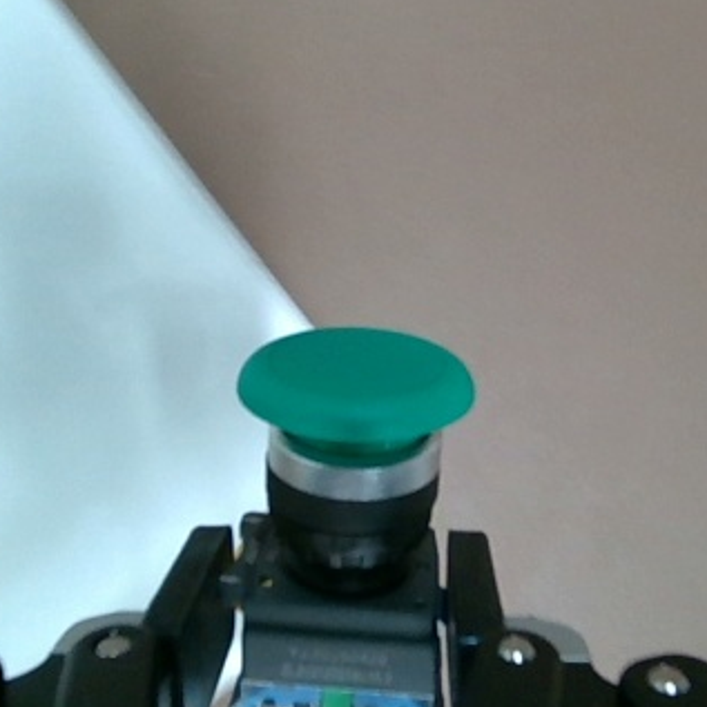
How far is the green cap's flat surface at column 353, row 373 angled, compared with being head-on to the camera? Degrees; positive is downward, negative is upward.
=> -62
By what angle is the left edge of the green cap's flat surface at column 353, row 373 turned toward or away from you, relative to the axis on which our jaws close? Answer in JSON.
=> {"direction": "toward", "degrees": 3}
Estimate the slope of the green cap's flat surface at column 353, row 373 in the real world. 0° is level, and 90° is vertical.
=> 64°
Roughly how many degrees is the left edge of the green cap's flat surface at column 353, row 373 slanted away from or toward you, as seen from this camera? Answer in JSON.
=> {"direction": "toward", "degrees": 2}
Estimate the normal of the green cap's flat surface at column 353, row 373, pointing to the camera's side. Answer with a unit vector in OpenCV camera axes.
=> [0.02, -0.89, -0.45]
